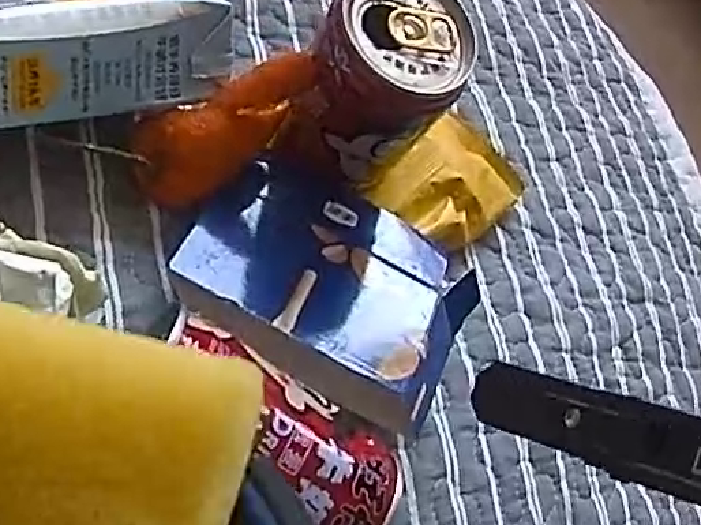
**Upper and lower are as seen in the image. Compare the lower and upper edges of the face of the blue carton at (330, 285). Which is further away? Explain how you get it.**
Normal (right, down, forward): [0.32, -0.58, -0.75]
Result: the upper edge

